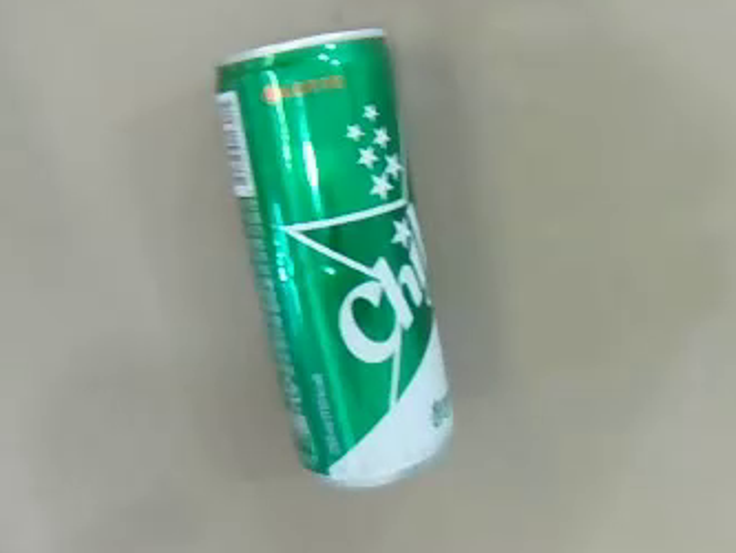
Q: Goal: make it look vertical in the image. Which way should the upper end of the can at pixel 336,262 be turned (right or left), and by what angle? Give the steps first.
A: Ends: upper 292,40; lower 387,482
Result: turn it right by 12 deg
